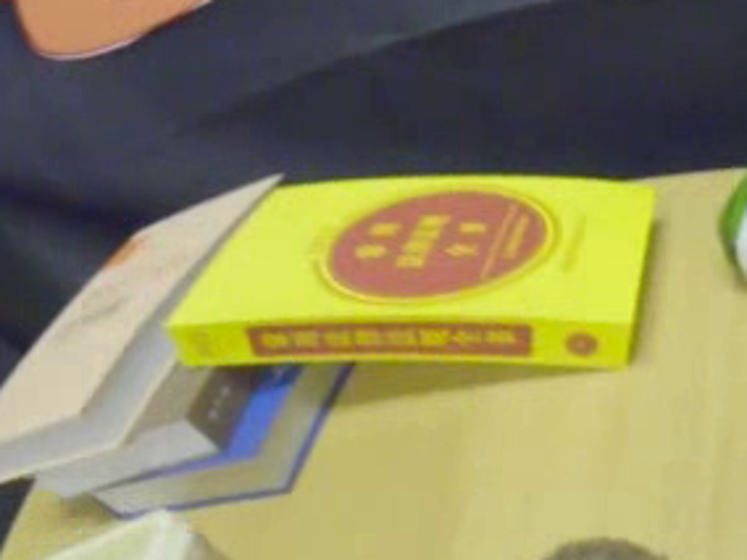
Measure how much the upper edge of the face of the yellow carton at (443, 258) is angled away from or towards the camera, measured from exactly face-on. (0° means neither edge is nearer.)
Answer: away by 54 deg
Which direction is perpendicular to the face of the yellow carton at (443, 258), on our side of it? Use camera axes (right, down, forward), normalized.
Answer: x=-0.15, y=-0.79, z=-0.60
